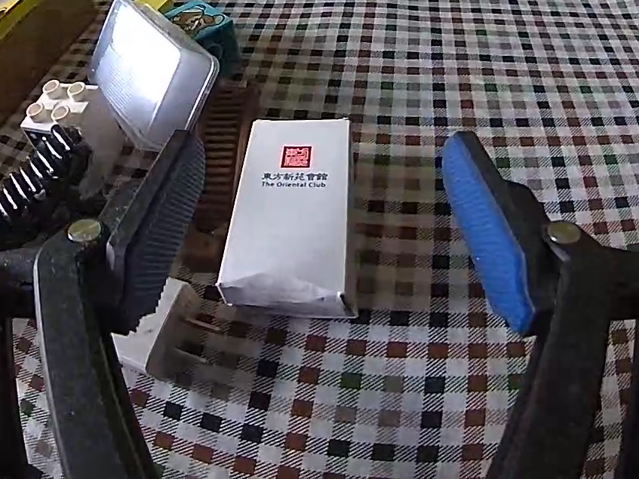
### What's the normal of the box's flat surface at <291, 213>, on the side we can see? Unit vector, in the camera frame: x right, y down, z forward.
[-0.07, -0.50, -0.86]

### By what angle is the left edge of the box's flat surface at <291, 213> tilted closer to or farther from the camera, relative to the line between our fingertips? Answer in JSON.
{"direction": "farther", "degrees": 4}

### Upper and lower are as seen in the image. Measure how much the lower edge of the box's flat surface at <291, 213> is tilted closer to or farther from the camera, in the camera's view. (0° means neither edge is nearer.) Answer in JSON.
{"direction": "closer", "degrees": 34}

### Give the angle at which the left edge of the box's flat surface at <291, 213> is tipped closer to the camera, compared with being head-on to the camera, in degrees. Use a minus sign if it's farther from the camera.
-7

